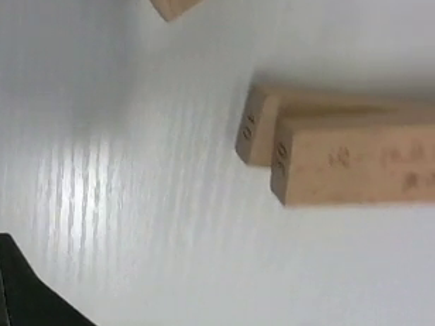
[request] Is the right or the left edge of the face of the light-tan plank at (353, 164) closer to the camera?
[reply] left
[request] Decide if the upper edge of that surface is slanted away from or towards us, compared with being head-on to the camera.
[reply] towards
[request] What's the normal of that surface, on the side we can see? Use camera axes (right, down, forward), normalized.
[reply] x=0.27, y=0.35, z=-0.90
